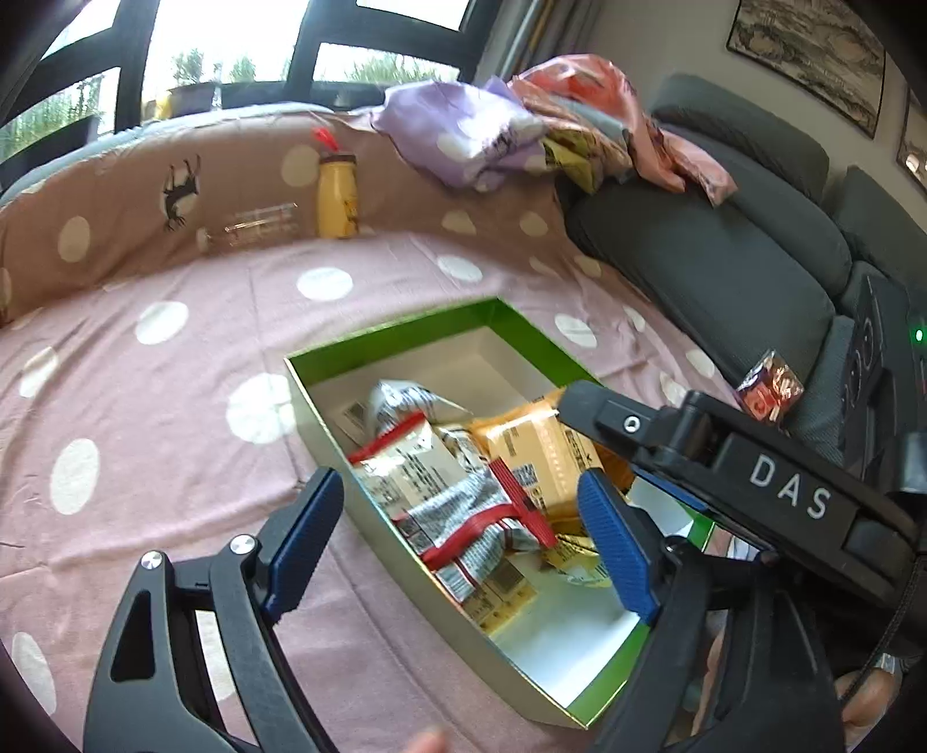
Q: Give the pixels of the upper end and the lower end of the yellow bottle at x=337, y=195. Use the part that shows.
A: x=339, y=153 and x=336, y=238
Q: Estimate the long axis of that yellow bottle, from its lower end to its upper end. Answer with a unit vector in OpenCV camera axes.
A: x=0.01, y=-0.96, z=-0.27
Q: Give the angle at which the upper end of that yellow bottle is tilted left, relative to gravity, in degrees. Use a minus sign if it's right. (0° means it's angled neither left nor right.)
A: 4
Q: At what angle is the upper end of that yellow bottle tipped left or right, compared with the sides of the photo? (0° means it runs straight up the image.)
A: Right by 2°
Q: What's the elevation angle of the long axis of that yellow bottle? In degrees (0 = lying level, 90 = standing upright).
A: 58°
